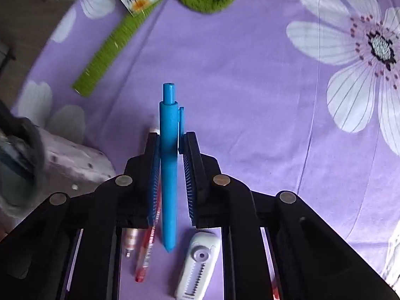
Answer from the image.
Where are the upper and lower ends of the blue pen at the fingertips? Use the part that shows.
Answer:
(169,83) and (168,251)
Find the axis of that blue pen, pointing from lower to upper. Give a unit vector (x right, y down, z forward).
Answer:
[0.05, -0.88, -0.48]
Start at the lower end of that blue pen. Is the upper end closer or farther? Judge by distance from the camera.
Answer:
Closer
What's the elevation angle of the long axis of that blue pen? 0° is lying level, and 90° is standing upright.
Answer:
36°
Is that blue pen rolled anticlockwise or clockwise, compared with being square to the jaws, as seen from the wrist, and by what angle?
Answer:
0°
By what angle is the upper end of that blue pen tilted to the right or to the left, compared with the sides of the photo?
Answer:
0°
